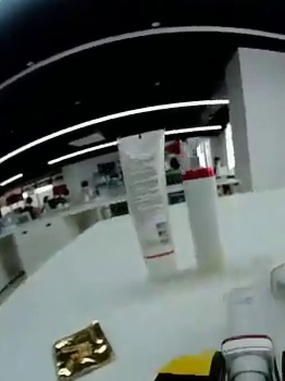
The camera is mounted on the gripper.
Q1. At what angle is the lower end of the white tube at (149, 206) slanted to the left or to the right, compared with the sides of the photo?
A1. 10° right

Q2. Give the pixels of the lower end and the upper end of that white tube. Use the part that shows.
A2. (165, 278) and (139, 133)

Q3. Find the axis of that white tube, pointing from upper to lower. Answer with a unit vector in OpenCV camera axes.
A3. (0.18, 0.98, -0.03)

